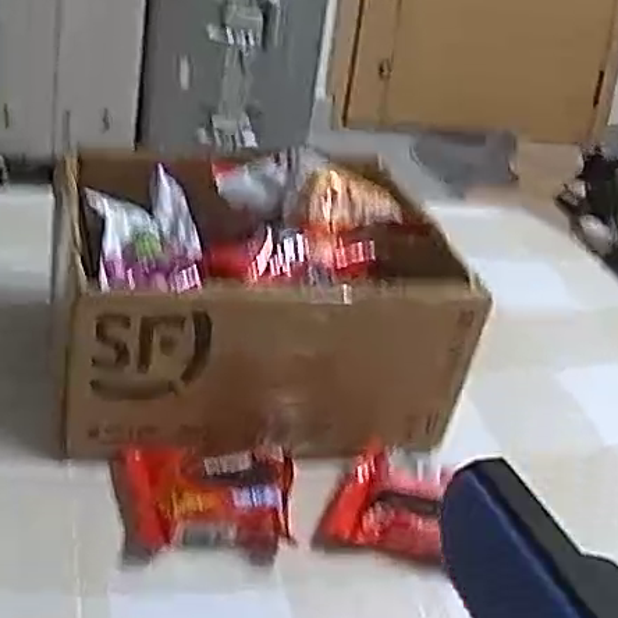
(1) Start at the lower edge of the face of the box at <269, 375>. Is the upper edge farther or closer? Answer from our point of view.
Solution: closer
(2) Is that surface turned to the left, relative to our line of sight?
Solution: no
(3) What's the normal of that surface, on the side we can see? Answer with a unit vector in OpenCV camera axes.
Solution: x=0.24, y=0.52, z=-0.82
